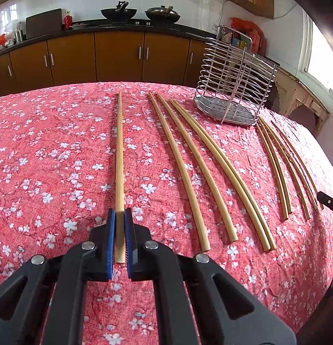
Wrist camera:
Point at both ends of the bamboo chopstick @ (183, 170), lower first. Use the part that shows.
(206, 251) and (149, 92)

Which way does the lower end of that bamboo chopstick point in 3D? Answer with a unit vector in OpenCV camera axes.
[0.23, 0.78, -0.58]

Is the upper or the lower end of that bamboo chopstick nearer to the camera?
the lower end

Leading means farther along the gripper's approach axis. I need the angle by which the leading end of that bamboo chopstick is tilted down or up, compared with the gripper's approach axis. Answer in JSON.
{"direction": "up", "degrees": 36}

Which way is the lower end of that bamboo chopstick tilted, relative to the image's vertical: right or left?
right

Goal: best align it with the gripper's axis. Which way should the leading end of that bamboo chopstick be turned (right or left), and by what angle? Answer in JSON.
{"turn": "right", "degrees": 4}

